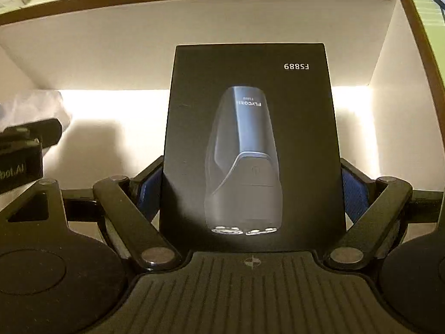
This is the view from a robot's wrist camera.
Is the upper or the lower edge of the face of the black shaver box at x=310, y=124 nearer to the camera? The lower edge
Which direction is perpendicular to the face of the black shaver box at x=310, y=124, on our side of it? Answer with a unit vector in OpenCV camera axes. [-0.09, -0.26, -0.96]
